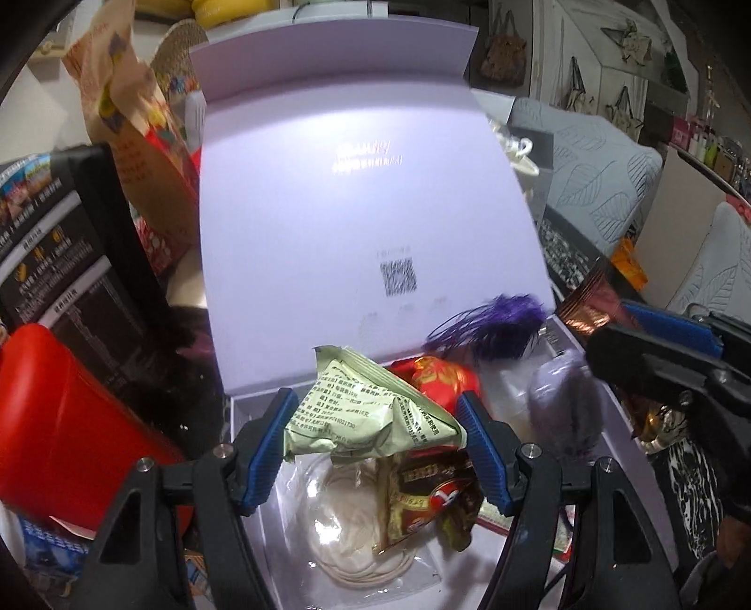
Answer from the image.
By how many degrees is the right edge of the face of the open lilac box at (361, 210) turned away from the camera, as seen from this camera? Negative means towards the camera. 6
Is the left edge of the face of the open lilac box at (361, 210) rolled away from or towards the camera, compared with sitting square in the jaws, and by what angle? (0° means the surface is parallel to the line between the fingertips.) towards by 7 degrees
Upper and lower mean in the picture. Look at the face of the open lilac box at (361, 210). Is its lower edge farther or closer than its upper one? closer
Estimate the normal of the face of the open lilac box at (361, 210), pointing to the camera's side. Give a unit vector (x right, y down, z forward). [0.14, -0.11, -0.98]
